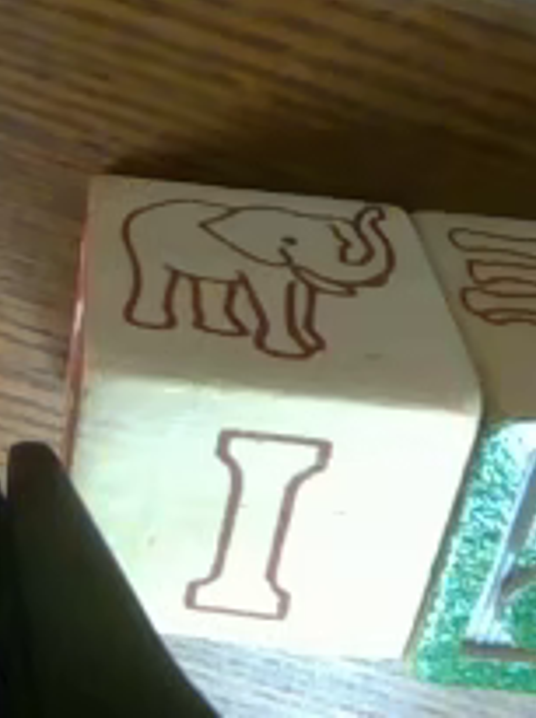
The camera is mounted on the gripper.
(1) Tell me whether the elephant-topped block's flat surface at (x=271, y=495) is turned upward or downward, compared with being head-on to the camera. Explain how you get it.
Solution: Normal (right, down, forward): x=0.11, y=0.57, z=-0.81
Result: down
